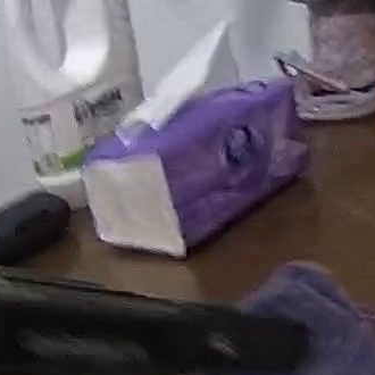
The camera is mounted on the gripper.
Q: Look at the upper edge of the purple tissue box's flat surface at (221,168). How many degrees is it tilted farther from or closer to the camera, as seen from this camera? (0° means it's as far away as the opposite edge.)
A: 2 degrees farther
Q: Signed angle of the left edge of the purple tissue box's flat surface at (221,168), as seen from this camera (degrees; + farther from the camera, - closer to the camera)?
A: -42
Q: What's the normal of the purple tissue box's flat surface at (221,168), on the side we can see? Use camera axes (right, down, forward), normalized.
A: (0.64, -0.02, -0.77)
